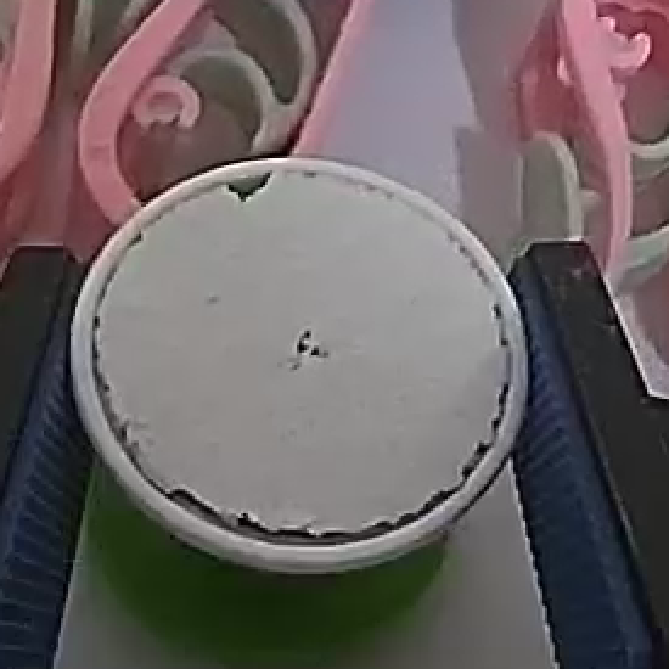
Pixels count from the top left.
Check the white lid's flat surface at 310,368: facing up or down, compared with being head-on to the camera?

Up

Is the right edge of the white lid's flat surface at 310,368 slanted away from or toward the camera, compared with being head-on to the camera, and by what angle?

7° away from the camera

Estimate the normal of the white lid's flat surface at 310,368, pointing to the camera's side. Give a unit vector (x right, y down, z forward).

x=0.13, y=-0.41, z=-0.90

